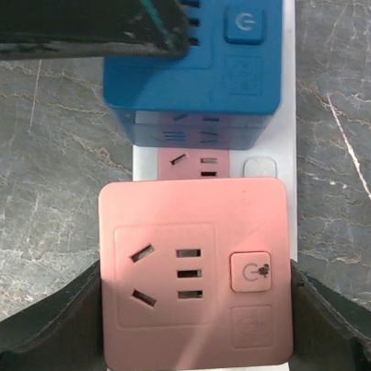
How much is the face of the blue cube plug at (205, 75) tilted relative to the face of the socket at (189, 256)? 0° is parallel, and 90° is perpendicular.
3 degrees
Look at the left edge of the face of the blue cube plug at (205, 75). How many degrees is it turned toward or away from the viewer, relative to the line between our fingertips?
toward by 4 degrees
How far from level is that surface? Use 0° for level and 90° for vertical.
2 degrees
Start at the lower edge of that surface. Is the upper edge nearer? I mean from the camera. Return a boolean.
false
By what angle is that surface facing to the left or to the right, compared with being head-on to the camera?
right by 5 degrees
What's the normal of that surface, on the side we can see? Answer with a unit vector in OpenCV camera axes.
(0.03, -0.09, -1.00)
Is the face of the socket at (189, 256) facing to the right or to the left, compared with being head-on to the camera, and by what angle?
right by 1 degree
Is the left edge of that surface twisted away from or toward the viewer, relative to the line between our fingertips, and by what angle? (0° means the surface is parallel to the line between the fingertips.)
toward by 3 degrees
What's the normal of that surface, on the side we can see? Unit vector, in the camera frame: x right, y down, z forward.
(0.00, -0.14, -0.99)
